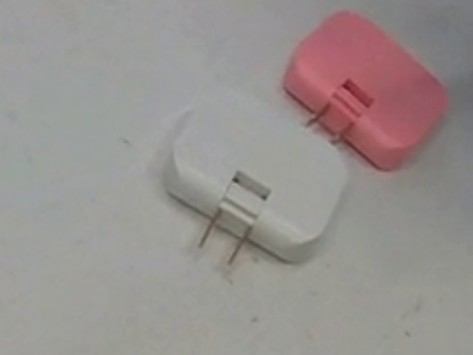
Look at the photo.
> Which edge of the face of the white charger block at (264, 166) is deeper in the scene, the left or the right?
right
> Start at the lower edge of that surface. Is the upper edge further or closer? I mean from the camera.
further
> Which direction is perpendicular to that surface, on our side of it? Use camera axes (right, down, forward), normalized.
[0.29, -0.62, -0.73]
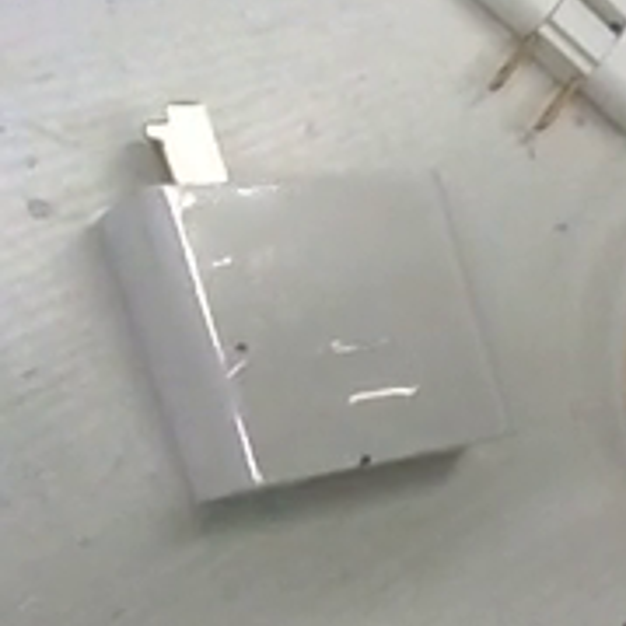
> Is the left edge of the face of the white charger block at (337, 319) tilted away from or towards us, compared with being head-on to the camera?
towards
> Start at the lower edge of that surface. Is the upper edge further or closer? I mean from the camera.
further
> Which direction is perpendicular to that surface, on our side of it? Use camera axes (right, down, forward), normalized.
[0.32, -0.21, -0.92]
